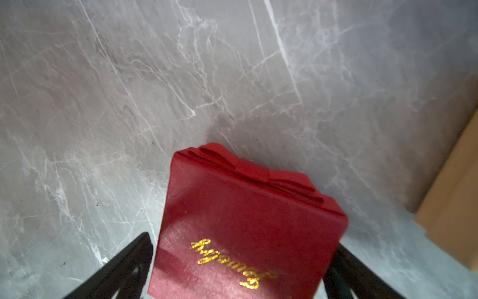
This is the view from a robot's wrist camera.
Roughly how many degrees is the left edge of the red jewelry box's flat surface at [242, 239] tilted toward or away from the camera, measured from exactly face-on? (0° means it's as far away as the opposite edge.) 8° away from the camera
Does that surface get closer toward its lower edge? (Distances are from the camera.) No
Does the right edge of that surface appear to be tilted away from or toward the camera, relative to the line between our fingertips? Toward the camera
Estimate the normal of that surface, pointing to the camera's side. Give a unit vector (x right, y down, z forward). [-0.13, 0.15, -0.98]
